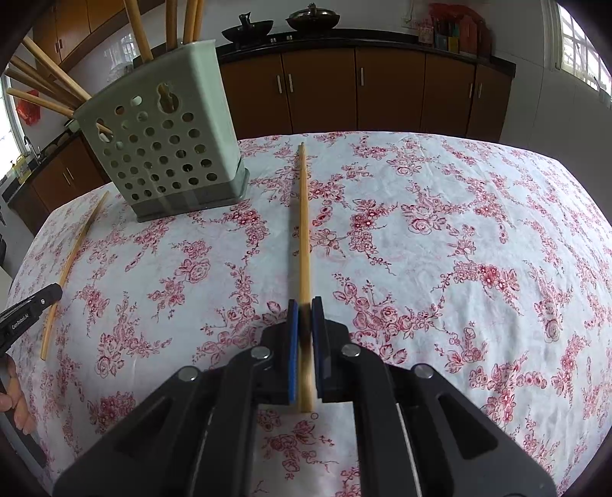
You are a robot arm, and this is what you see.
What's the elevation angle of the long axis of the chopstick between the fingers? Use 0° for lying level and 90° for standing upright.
0°
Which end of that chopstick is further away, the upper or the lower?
the upper end
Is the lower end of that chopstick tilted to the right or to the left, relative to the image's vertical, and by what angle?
1° to the right
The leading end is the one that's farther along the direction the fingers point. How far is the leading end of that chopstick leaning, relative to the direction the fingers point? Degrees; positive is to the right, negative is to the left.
-1
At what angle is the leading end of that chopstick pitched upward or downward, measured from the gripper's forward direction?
36° upward
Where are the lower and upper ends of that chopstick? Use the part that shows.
(306,412) and (303,142)
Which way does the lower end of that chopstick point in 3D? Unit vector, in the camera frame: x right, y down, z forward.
[0.02, 0.77, -0.64]
